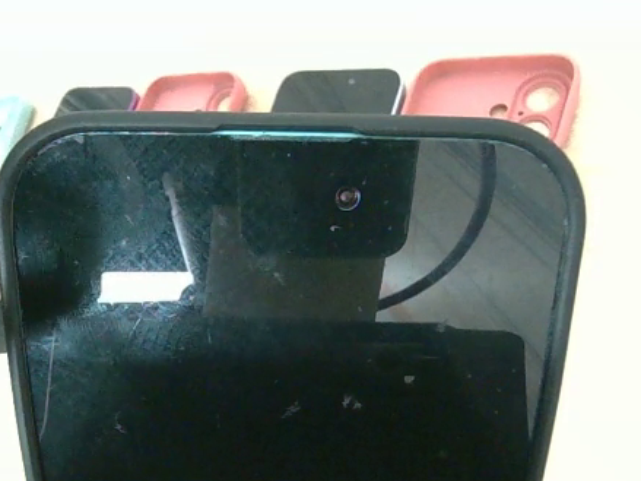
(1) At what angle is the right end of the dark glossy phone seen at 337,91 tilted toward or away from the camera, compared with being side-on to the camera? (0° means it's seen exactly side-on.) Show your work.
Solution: Ends: right 404,89; left 271,93
Axis, left to right (right, down, forward): [0.89, 0.10, -0.44]
Result: toward by 26 degrees
